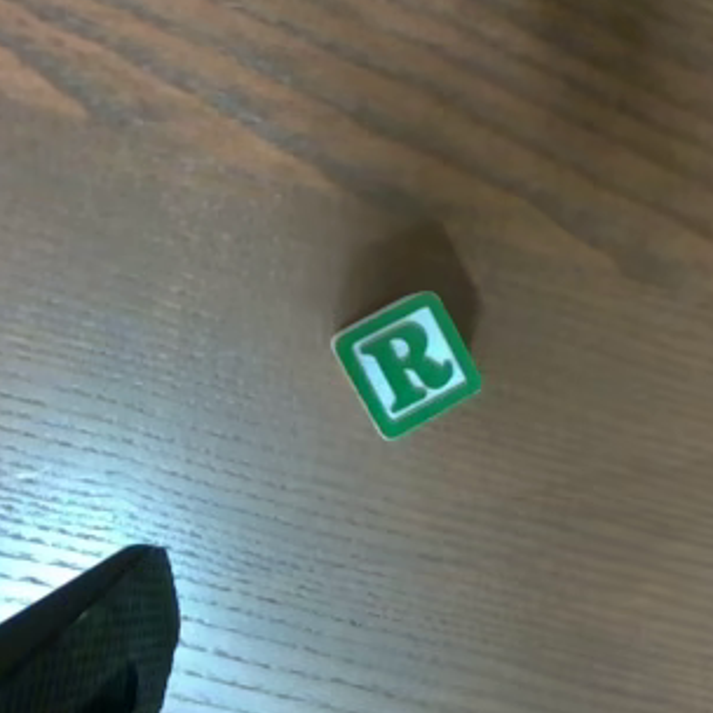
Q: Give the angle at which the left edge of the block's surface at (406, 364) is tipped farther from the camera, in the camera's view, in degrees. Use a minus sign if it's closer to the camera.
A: -6
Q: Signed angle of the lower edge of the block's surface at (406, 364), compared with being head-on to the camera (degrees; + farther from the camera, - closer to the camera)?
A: 3
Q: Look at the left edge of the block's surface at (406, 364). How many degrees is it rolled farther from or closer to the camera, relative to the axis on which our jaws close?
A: 9 degrees closer.
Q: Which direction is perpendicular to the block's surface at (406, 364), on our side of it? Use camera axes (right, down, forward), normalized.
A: [0.04, 0.05, -1.00]
